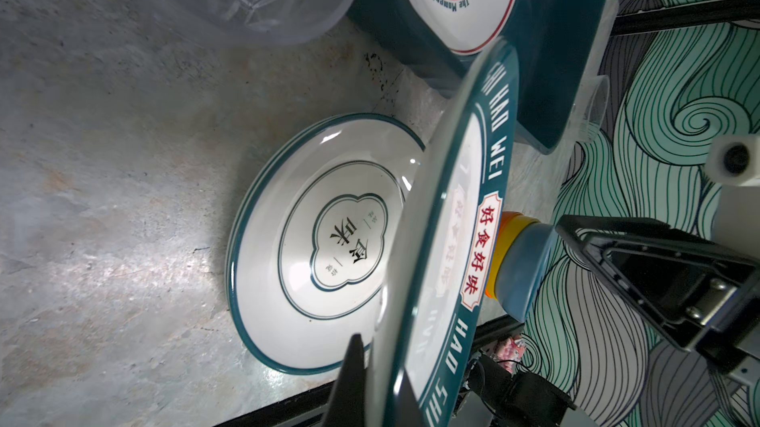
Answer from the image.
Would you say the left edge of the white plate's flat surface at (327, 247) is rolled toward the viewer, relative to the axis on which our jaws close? yes
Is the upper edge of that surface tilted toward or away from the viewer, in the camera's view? toward the viewer
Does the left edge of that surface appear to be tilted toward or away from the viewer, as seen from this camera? toward the viewer
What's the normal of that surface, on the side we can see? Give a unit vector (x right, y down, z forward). x=0.69, y=0.28, z=-0.67
